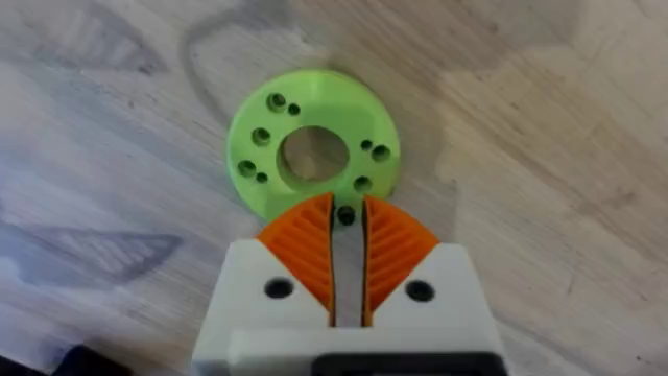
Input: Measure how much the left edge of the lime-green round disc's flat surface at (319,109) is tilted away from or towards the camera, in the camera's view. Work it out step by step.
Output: Normal (right, down, forward): (0.03, 0.43, -0.90)
Result: 0°.
